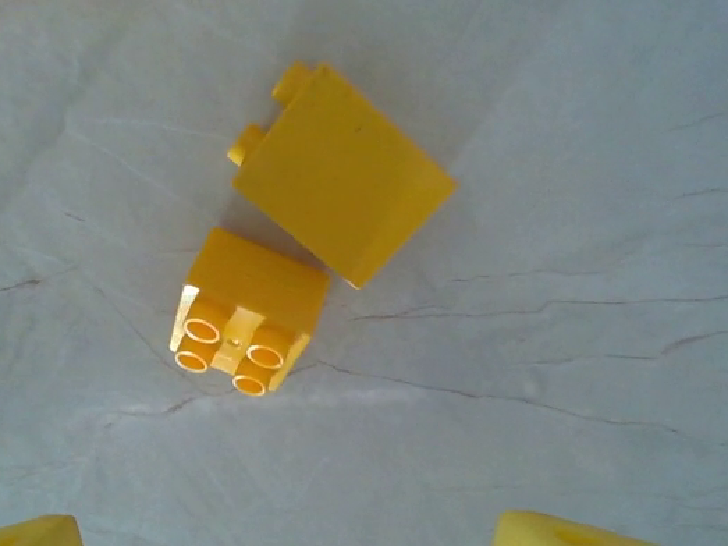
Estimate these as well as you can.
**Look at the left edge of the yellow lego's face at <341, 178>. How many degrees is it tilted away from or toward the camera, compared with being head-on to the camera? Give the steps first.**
Normal (right, down, forward): x=0.05, y=0.27, z=-0.96
Result: Toward by 1 degree

